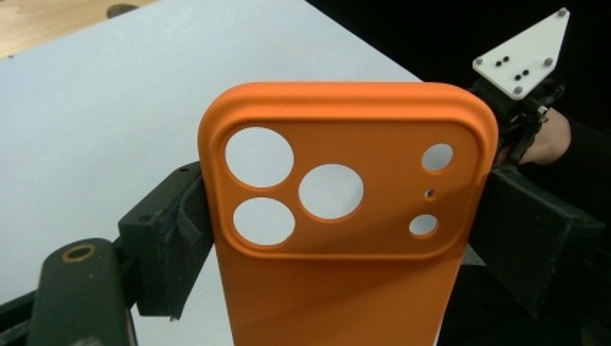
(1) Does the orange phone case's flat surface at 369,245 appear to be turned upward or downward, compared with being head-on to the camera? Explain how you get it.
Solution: Normal (right, down, forward): (-0.03, 0.43, -0.90)
Result: downward
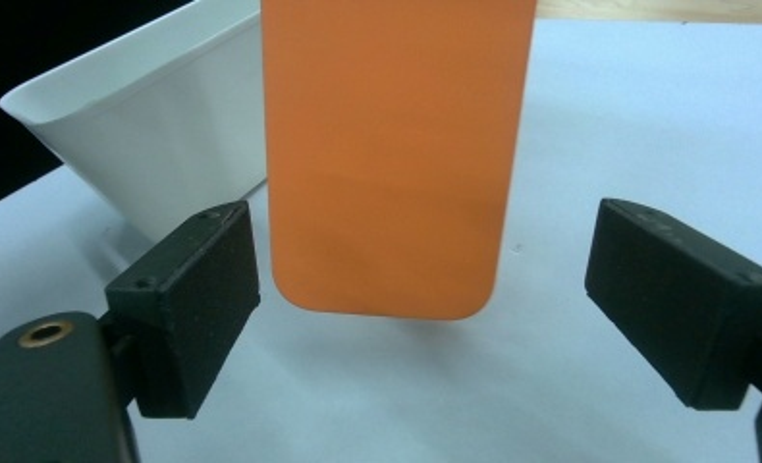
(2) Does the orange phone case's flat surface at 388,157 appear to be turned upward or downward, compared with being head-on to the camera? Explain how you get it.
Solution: Normal (right, down, forward): (-0.10, 0.34, -0.94)
Result: downward
